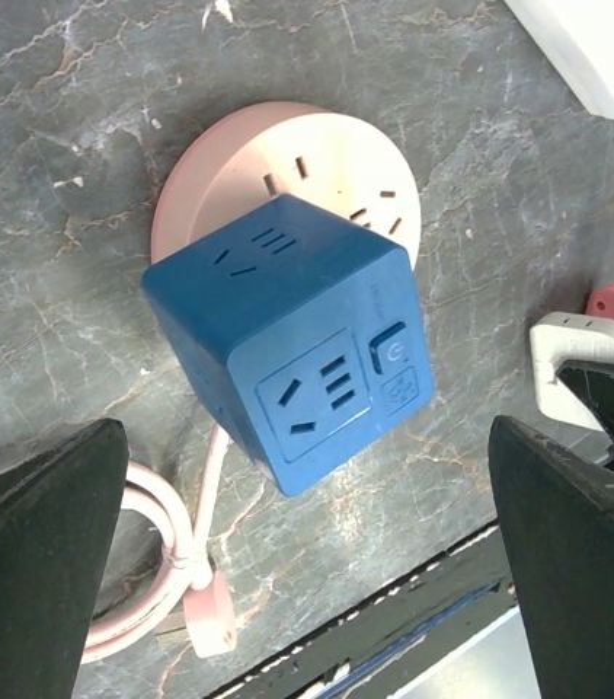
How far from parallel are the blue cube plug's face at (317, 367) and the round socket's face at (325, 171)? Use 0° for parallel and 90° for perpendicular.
1°

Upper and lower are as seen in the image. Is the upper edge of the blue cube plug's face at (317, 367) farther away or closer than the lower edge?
closer

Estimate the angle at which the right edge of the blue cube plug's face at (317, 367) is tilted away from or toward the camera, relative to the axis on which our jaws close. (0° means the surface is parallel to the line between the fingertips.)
32° away from the camera

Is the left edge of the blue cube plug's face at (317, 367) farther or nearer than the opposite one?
nearer

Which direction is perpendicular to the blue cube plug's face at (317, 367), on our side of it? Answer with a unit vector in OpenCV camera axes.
x=0.53, y=0.41, z=-0.74

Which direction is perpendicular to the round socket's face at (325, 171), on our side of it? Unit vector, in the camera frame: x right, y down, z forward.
x=0.55, y=0.42, z=-0.72

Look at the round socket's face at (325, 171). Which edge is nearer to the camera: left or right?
the left edge

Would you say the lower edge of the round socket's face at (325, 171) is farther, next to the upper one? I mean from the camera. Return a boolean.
true

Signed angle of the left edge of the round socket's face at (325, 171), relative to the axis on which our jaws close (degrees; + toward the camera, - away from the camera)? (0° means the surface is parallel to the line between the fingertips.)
33

